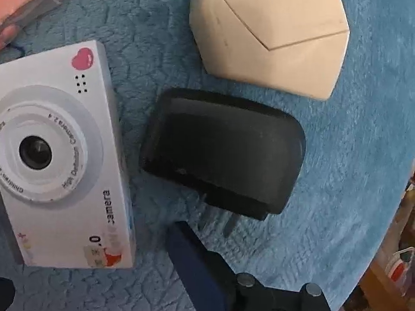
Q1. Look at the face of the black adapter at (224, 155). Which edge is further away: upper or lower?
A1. lower

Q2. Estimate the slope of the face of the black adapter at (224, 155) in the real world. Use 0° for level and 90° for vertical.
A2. 2°

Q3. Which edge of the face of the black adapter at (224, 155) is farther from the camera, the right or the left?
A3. right

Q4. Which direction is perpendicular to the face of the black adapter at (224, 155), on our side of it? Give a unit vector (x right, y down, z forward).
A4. (0.18, 0.27, -0.94)

